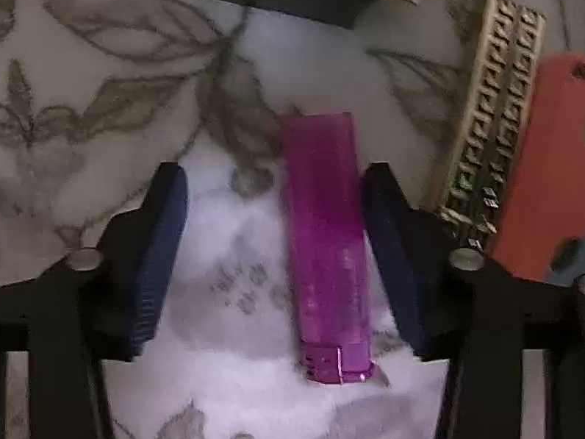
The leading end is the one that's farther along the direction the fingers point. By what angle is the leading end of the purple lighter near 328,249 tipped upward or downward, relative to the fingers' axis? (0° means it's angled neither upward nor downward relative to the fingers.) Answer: Up by 65 degrees
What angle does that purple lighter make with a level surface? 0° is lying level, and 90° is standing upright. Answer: 2 degrees
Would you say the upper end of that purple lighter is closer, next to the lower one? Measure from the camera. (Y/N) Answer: Y
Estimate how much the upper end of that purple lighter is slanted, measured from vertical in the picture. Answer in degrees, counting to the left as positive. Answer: 4
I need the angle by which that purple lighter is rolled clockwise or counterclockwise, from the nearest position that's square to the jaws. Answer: CCW by 6 degrees
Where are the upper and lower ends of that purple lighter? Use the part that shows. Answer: 317,113 and 336,383
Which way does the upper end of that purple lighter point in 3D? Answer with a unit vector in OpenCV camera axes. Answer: (-0.08, -0.98, -0.19)
